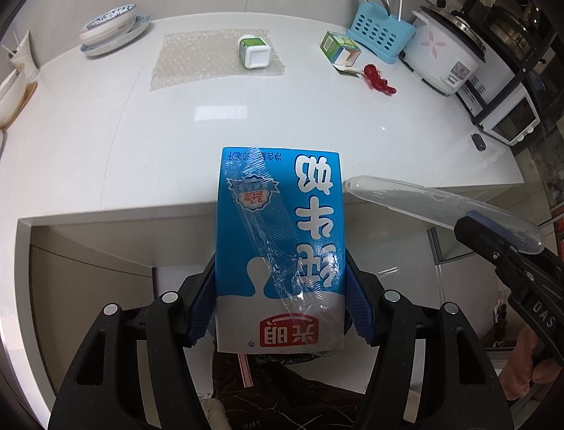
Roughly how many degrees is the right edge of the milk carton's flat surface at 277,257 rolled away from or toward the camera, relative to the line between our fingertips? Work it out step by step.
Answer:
Normal (right, down, forward): x=0.09, y=-0.17, z=-0.98
Line between the fingertips: x=1.00, y=0.01, z=0.02
Result: 4 degrees away
